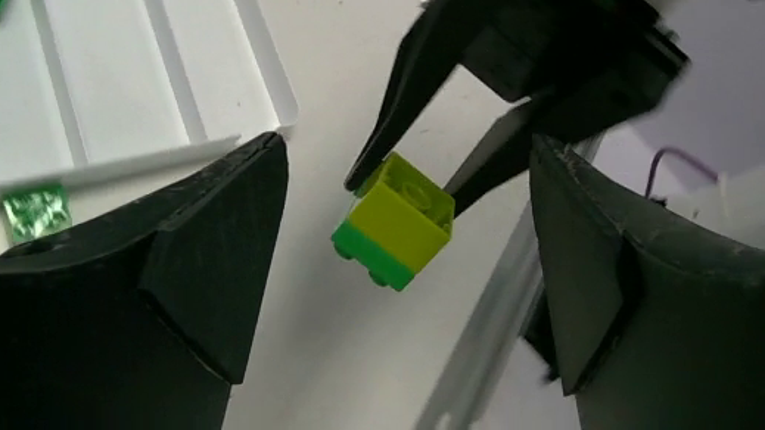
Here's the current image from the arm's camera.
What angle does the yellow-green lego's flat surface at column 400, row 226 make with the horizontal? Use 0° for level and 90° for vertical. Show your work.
Normal (right, down, forward): [-0.14, 0.42, -0.90]
Up: [0.54, -0.29, -0.79]
Result: 59°
